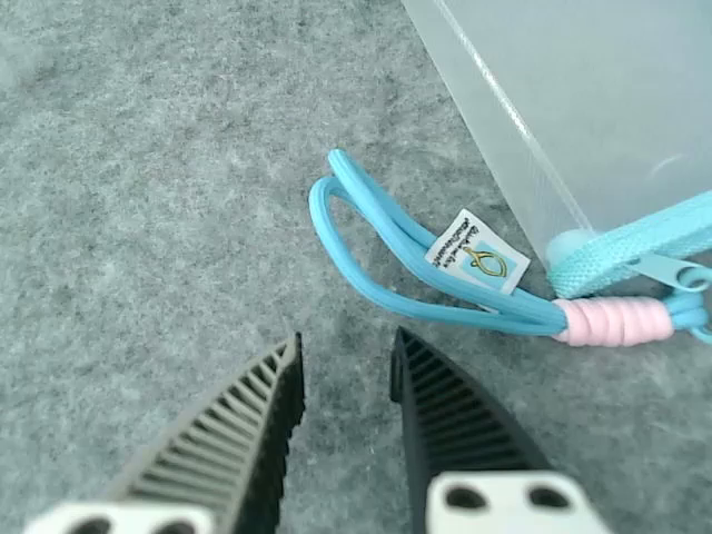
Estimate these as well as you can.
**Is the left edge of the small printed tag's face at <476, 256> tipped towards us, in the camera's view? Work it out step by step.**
Normal (right, down, forward): x=0.10, y=-0.55, z=-0.83
Result: Yes.

